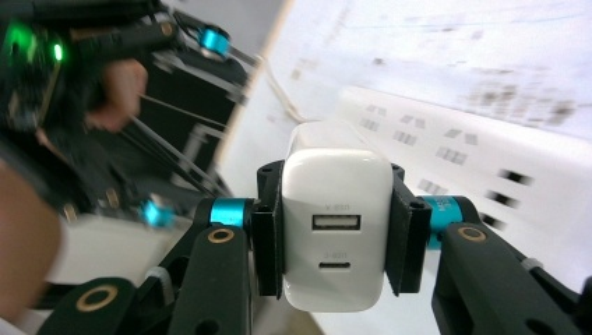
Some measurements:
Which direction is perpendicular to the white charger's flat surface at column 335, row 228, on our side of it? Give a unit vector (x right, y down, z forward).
[0.00, 0.26, -0.97]
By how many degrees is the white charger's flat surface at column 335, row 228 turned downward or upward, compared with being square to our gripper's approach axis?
3 degrees up
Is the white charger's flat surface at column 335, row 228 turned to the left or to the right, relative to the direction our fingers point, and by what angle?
1 degree left
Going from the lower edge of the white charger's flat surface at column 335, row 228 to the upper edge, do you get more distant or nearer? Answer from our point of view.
nearer
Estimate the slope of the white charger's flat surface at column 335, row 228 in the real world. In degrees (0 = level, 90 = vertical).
62 degrees
